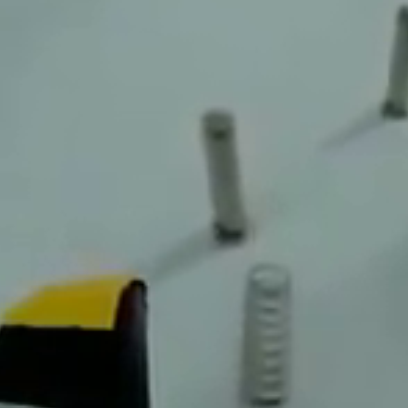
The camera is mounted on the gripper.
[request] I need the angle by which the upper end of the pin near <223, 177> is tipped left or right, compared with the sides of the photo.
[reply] 7° left
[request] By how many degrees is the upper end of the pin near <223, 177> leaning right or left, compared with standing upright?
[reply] 1° right
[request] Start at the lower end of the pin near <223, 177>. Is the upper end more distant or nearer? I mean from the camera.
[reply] nearer
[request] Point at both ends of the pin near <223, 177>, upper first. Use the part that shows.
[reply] <217, 111> and <232, 242>
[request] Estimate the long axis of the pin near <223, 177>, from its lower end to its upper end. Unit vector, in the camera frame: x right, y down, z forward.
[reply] (-0.10, -0.69, -0.72)
